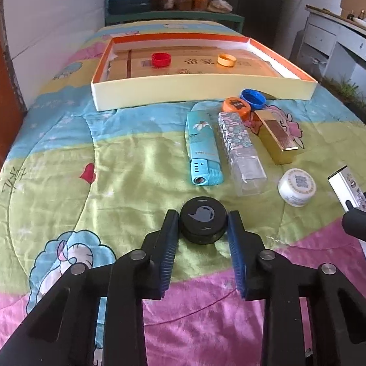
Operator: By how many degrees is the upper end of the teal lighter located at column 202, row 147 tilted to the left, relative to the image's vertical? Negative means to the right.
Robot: 8
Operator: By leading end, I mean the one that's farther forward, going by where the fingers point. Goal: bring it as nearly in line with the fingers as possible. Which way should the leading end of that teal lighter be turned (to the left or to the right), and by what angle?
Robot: turn it to the right by 7°
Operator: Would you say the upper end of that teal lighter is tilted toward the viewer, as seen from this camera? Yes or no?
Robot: no
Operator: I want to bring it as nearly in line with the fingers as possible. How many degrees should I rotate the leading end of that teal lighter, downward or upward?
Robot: turn it downward by 33°
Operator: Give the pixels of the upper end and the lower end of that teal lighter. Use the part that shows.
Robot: column 196, row 109 and column 207, row 186
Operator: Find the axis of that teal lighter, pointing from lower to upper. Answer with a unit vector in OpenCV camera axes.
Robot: x=-0.03, y=-0.80, z=0.59
